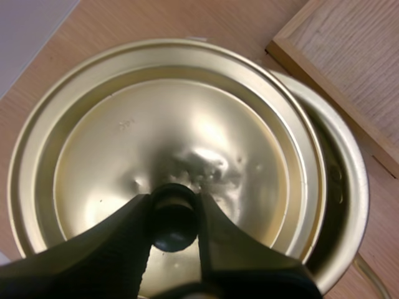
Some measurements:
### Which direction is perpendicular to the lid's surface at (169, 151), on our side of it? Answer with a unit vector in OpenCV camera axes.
[0.01, 0.14, -0.99]

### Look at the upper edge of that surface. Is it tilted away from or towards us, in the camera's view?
towards

